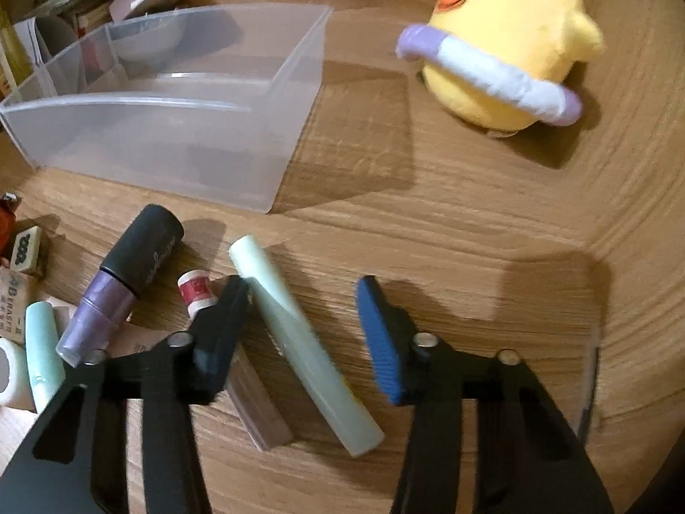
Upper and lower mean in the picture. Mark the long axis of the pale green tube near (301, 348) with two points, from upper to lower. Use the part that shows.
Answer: (239, 239) and (370, 450)
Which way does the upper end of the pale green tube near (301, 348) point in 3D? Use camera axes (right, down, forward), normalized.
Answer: [-0.56, -0.77, 0.31]
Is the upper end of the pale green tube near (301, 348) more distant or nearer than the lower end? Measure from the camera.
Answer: More distant.
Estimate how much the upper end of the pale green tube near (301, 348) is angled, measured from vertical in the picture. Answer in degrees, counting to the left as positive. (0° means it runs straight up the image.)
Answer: 32
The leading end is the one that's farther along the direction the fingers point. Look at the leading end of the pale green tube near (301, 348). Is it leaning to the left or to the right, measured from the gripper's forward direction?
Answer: Left.
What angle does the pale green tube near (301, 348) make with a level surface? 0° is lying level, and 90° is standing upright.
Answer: 2°.
